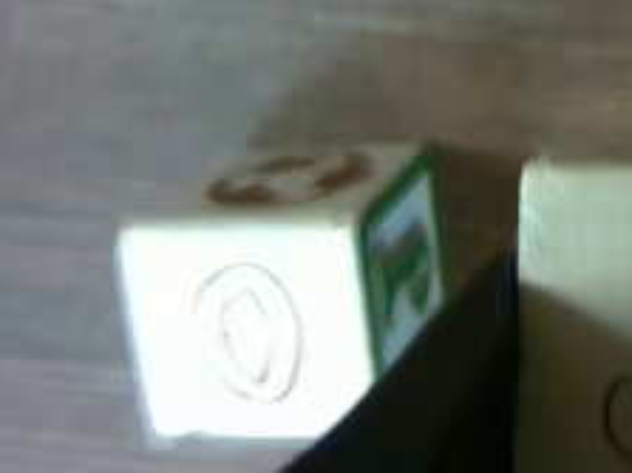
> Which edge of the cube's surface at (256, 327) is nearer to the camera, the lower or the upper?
The upper edge.
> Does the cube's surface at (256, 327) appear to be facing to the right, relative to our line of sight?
No.
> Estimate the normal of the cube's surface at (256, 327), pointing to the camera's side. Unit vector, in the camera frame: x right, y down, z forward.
[-0.41, 0.36, -0.84]
